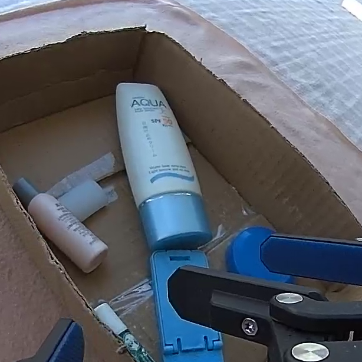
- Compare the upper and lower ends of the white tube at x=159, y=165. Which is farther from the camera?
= upper
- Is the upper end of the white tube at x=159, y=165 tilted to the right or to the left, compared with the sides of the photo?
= left
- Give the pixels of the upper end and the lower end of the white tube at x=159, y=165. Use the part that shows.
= x=135, y=79 and x=183, y=252
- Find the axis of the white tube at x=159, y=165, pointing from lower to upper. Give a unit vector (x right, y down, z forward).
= [-0.25, -0.83, 0.50]
